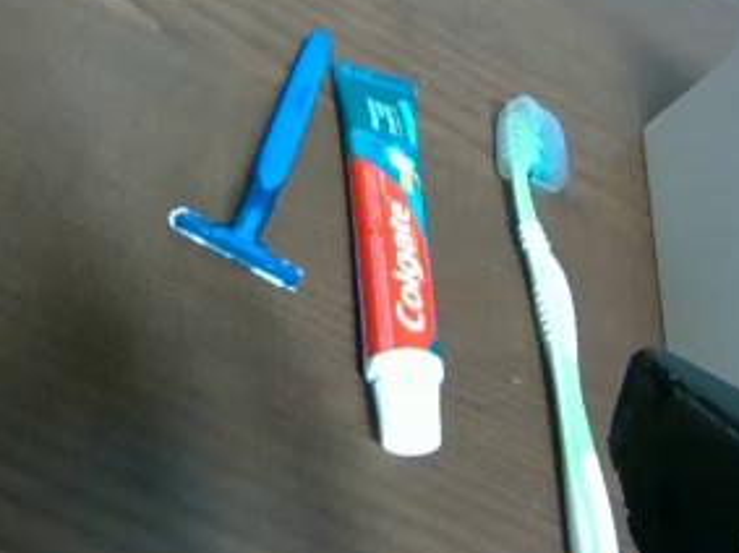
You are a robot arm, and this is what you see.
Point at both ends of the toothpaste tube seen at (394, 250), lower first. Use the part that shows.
(411, 455) and (379, 60)
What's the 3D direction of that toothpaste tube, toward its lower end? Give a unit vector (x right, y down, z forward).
(0.03, 0.87, -0.50)
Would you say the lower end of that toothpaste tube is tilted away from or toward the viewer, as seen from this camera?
toward
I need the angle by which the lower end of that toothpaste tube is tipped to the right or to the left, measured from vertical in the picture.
right by 5 degrees
